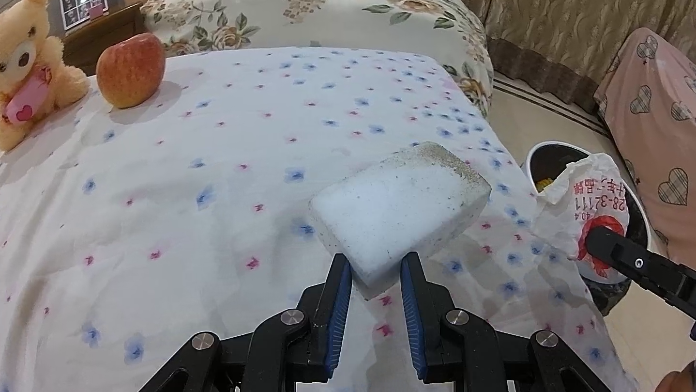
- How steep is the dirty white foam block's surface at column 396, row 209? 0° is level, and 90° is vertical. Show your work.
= Normal (right, down, forward): [-0.03, -0.67, -0.74]
Up: [0.08, -0.68, -0.73]
Result: 6 degrees
